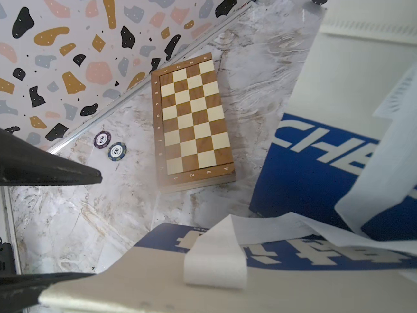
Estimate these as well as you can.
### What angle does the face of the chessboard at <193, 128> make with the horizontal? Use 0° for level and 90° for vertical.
0 deg

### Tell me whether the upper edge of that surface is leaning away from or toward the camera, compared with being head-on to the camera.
away

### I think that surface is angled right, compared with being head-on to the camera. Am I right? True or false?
false

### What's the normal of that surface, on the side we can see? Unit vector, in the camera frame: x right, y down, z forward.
x=-0.10, y=-0.50, z=-0.86

